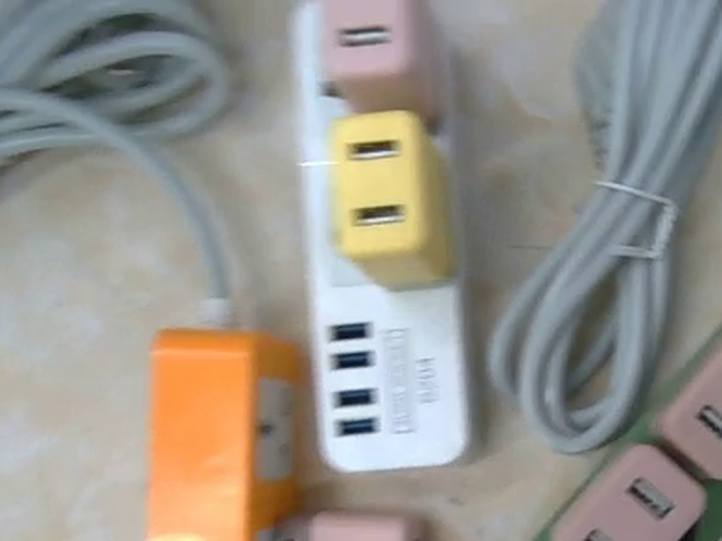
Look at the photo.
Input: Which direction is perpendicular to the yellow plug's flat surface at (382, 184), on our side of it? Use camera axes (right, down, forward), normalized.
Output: x=-0.33, y=-0.20, z=-0.92
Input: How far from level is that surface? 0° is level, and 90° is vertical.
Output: 4 degrees
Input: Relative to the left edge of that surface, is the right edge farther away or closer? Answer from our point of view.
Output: closer
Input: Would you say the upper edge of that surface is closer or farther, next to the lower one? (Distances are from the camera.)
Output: farther
